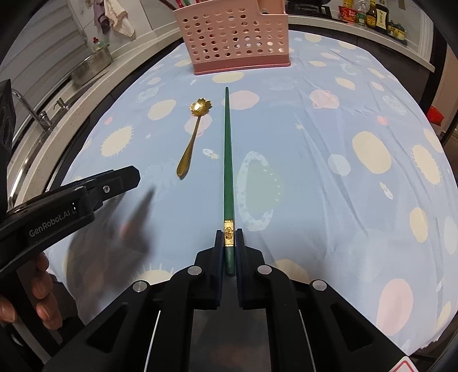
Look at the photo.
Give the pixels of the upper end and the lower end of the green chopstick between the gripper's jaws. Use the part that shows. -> (227,87) and (230,276)
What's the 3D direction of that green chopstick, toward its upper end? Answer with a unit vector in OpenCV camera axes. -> x=-0.02, y=-0.84, z=0.54
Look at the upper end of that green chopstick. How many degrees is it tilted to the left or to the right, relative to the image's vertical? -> 1 degree left.
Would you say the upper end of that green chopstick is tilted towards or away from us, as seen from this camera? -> Away.
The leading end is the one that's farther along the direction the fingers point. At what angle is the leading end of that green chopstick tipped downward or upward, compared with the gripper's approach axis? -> 45 degrees up.
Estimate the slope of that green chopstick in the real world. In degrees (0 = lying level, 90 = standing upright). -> 2 degrees.
